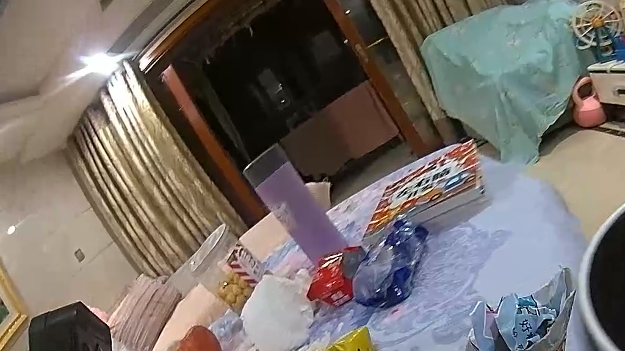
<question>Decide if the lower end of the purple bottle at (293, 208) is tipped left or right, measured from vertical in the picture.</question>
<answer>Right.</answer>
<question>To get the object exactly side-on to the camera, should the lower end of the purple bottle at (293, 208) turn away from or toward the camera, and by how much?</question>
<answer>Turn it 8° toward the camera.</answer>
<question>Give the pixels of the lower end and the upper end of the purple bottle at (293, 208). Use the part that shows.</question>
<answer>(332, 258) and (257, 156)</answer>
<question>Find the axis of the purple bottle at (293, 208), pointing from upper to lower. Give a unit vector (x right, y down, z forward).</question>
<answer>x=0.58, y=0.81, z=0.09</answer>
